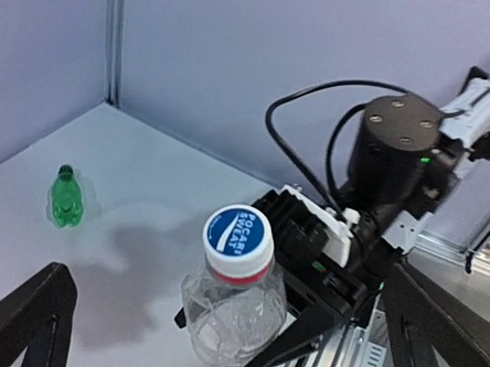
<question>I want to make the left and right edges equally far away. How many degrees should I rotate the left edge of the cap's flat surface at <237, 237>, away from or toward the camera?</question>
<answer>turn it toward the camera by 8 degrees</answer>
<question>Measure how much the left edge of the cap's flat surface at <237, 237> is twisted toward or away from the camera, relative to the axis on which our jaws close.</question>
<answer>away by 8 degrees</answer>
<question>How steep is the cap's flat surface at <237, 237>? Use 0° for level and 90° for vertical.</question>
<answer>21 degrees</answer>
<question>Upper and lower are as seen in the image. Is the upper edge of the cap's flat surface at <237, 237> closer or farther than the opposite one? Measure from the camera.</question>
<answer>farther</answer>
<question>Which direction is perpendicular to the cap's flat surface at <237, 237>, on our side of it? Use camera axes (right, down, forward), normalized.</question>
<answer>(-0.11, -0.56, -0.83)</answer>
